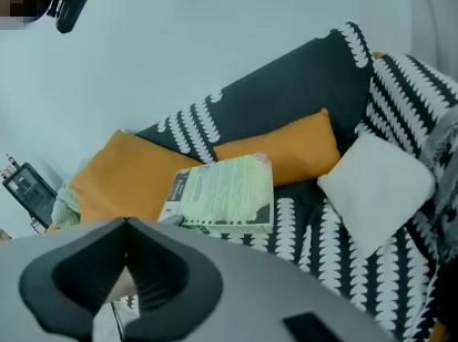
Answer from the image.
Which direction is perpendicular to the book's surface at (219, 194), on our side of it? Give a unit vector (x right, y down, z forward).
(-0.40, -0.58, -0.71)
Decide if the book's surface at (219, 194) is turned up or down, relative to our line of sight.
up
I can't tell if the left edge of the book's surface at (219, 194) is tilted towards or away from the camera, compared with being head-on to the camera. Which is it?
away
